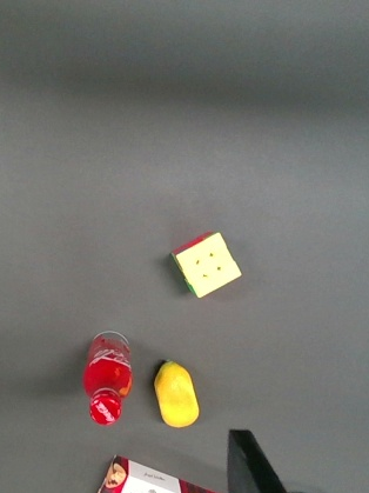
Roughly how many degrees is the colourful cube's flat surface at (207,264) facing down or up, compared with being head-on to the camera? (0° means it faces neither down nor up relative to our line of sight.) down by 5°
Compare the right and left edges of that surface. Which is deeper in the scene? the right edge
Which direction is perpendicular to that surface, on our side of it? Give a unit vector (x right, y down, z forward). x=0.12, y=0.06, z=-0.99
